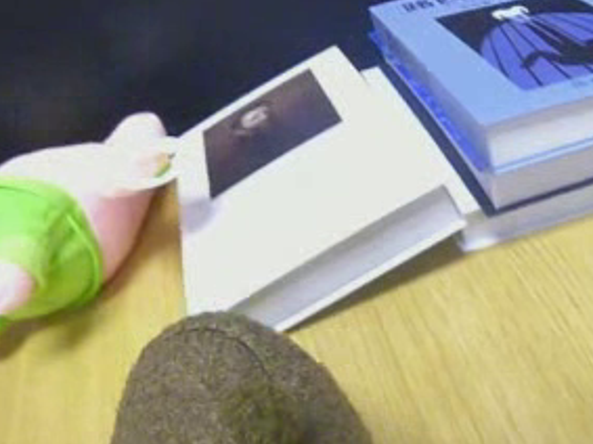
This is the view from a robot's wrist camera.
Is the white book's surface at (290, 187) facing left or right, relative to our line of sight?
Left.

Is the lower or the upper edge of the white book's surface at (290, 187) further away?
Upper.

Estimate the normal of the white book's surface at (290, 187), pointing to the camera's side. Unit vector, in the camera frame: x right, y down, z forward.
[-0.51, -0.65, -0.56]

